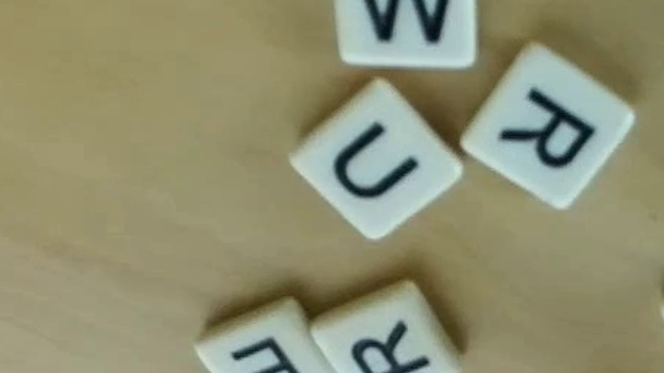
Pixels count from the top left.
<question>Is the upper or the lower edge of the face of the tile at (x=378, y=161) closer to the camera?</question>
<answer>The upper edge.</answer>
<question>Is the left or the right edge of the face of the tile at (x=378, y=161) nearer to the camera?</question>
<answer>The right edge.</answer>
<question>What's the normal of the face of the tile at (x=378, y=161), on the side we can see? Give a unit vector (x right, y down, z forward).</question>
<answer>x=-0.19, y=0.41, z=-0.89</answer>
